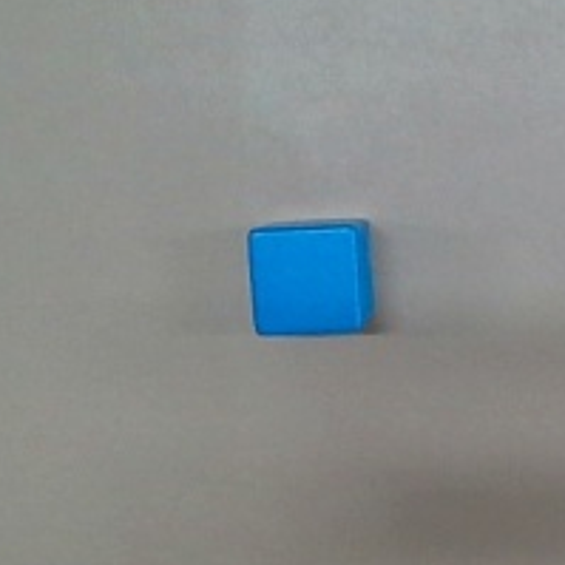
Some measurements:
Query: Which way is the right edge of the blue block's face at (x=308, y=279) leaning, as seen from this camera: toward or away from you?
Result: toward me
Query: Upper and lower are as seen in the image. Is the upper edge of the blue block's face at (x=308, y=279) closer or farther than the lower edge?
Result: closer
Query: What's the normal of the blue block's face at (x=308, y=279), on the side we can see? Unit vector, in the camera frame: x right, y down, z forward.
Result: [-0.22, 0.16, -0.96]
